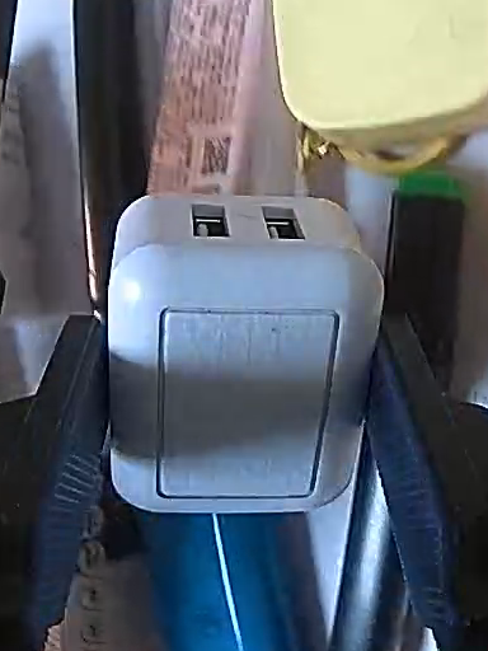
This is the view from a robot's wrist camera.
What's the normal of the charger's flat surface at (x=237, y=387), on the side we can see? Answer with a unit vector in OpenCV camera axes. [0.03, 0.44, -0.90]
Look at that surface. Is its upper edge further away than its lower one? No
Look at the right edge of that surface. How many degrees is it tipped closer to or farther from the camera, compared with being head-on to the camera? Farther by 1 deg
